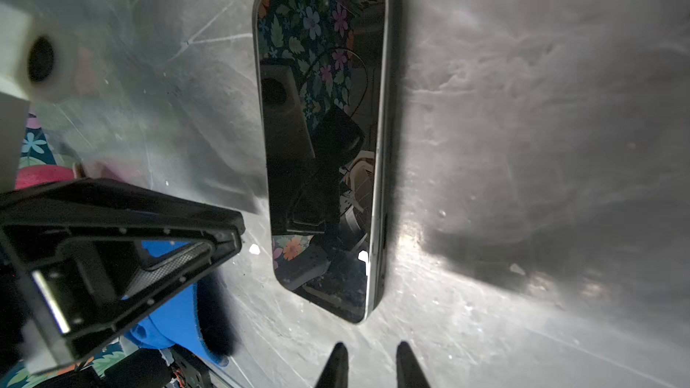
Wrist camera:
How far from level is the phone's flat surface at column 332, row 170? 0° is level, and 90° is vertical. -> 6°.
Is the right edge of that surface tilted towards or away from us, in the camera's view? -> Towards.
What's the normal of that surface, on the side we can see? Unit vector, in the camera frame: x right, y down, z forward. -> x=-0.54, y=0.15, z=-0.83
